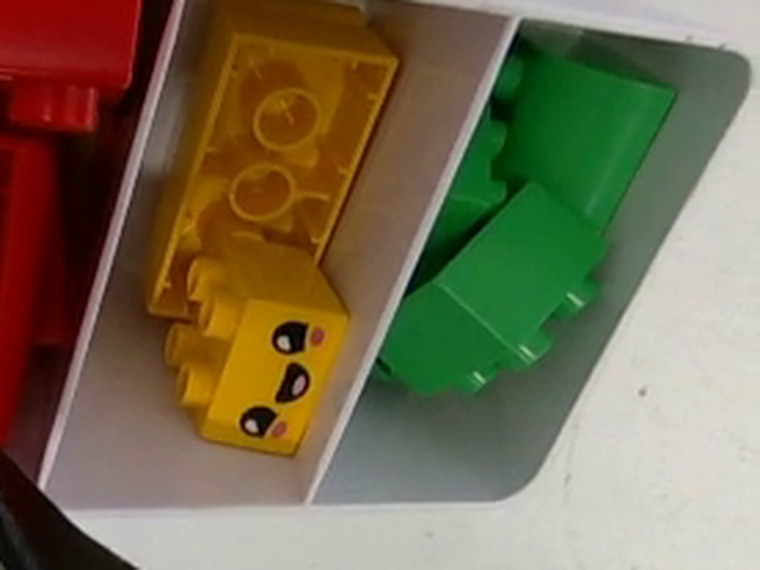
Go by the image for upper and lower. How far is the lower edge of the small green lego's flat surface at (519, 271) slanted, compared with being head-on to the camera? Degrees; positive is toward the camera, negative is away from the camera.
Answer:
21
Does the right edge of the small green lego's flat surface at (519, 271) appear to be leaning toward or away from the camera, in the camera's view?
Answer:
Away
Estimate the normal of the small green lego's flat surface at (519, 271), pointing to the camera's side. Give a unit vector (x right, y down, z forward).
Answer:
[0.44, -0.30, -0.85]
